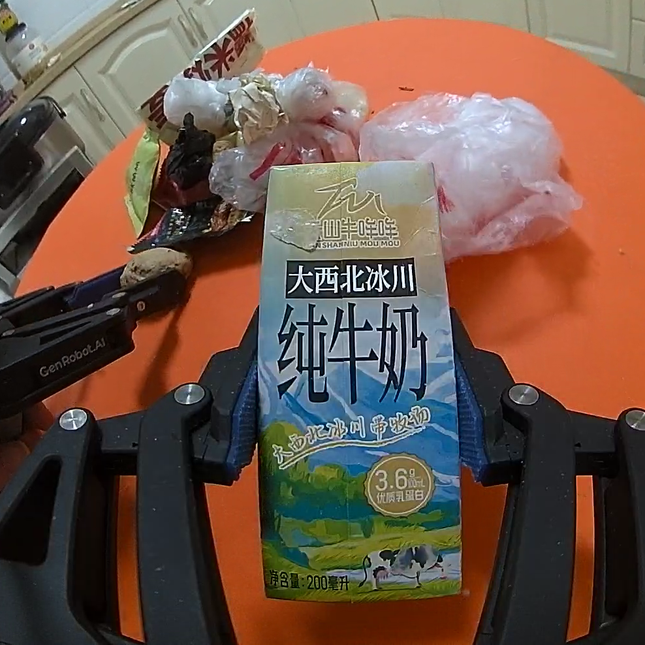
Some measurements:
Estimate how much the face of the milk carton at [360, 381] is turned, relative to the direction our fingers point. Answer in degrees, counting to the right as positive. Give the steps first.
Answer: Normal (right, down, forward): [-0.11, -0.24, -0.96]
Fingers: [0.07, -0.49, 0.87]
Result: -3
